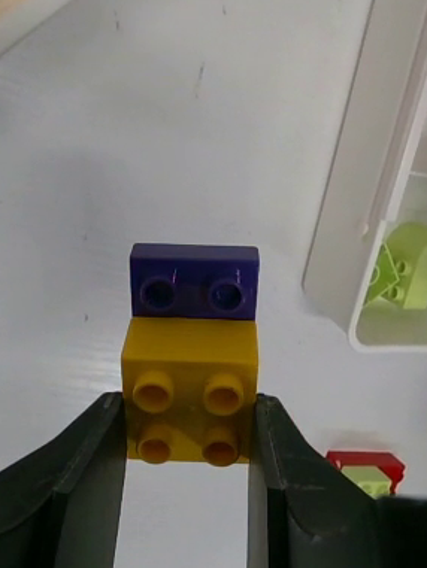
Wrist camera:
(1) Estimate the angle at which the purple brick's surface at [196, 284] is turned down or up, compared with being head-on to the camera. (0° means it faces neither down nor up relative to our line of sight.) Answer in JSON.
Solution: {"direction": "down", "degrees": 17}
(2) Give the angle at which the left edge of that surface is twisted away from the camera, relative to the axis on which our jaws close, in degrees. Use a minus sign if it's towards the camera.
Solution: 1
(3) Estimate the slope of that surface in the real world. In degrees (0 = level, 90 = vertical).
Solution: 25°
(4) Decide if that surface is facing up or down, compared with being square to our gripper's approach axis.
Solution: up
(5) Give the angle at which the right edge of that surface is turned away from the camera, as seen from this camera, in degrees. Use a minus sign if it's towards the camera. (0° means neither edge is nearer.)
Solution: -2
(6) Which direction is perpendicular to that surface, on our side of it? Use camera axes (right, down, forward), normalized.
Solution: [-0.01, 0.30, -0.95]
